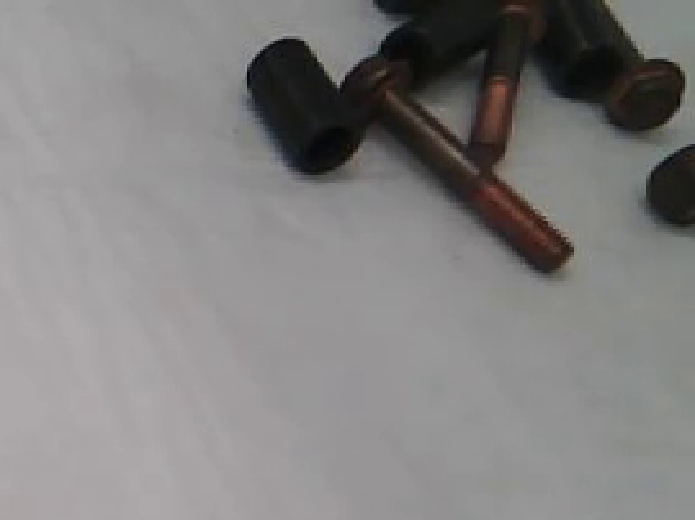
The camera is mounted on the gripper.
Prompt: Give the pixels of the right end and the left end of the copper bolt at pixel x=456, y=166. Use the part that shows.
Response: x=557, y=266 and x=356, y=68

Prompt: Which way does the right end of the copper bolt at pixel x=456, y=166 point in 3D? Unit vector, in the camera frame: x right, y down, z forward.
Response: x=0.65, y=0.72, z=-0.25

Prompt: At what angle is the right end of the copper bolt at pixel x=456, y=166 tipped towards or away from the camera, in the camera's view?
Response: 14° towards

